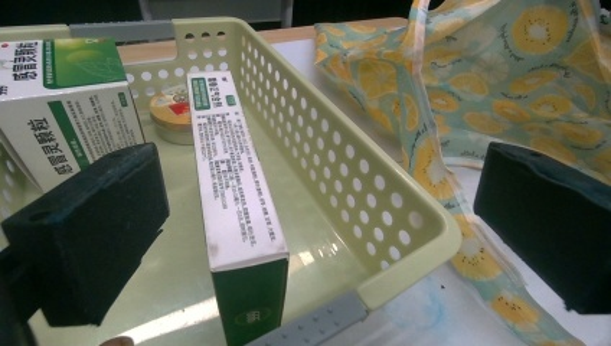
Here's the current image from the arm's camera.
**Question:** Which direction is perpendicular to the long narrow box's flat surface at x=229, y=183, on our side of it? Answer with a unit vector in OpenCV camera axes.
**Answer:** (0.11, -0.71, -0.69)

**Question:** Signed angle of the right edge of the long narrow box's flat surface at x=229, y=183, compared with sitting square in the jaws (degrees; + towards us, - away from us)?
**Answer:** -6

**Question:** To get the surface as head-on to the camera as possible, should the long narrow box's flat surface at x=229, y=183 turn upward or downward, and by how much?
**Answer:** turn it downward by 43°

